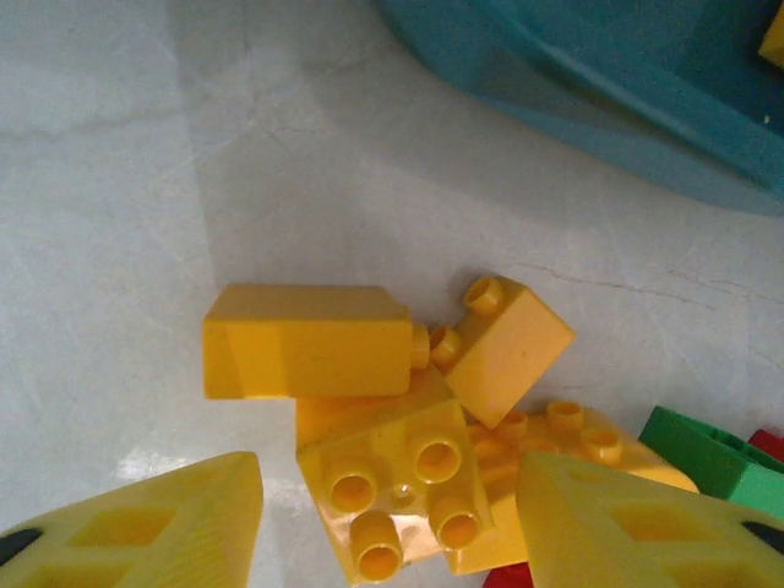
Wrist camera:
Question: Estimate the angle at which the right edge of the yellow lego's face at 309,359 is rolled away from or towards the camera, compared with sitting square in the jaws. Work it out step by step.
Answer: Normal (right, down, forward): [0.19, 0.21, -0.96]
Line between the fingertips: [1.00, -0.01, 0.01]
Result: 10 deg away

